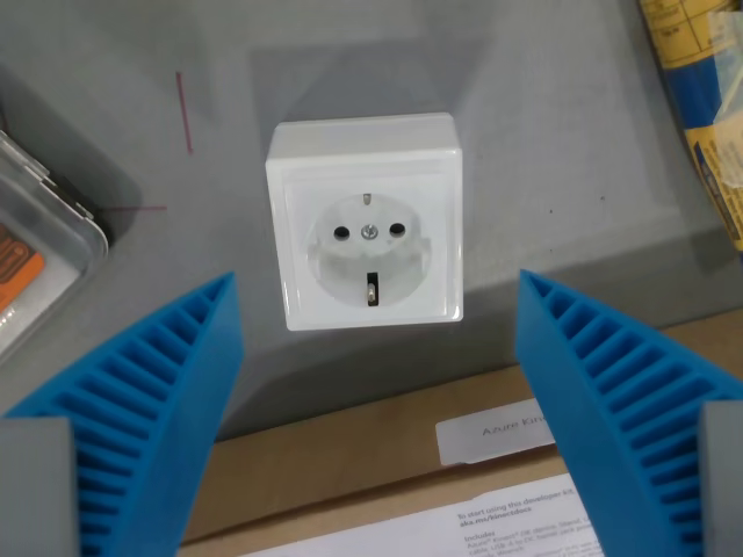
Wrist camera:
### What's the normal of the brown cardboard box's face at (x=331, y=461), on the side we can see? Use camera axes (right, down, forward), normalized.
[-0.31, -0.88, -0.36]

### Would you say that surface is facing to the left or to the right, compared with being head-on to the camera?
To the left

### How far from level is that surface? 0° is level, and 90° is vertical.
86 deg

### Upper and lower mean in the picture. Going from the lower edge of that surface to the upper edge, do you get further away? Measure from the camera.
Yes

